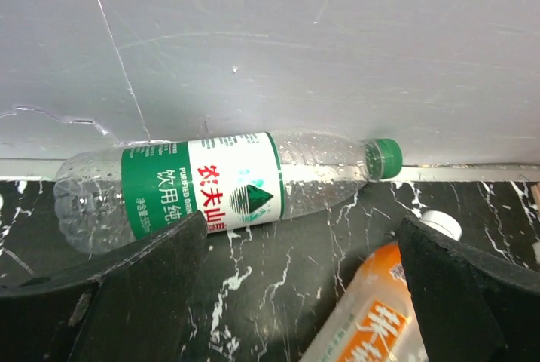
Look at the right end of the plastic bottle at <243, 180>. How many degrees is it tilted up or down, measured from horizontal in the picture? up by 8 degrees
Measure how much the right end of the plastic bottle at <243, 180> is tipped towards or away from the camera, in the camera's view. away by 12 degrees
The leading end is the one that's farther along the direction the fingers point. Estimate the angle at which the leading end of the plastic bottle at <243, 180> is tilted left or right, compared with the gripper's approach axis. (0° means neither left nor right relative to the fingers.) right by 70 degrees
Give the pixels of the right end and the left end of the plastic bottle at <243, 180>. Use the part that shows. <401, 158> and <54, 206>
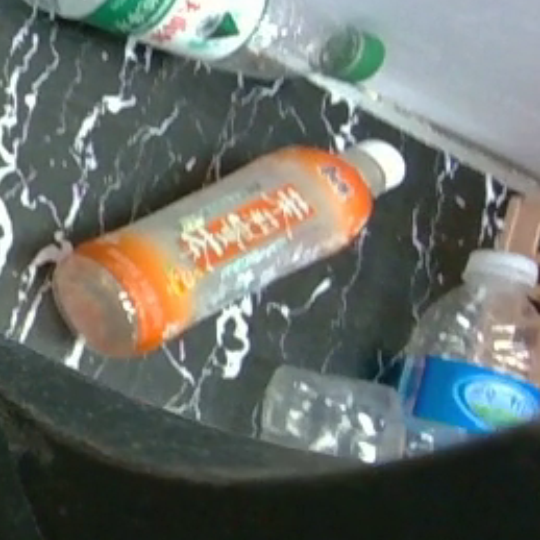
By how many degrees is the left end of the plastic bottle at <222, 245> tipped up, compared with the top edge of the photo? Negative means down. -28
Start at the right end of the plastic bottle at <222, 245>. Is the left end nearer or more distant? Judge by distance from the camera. nearer
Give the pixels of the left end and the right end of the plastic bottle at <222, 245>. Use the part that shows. <70, 326> and <397, 151>
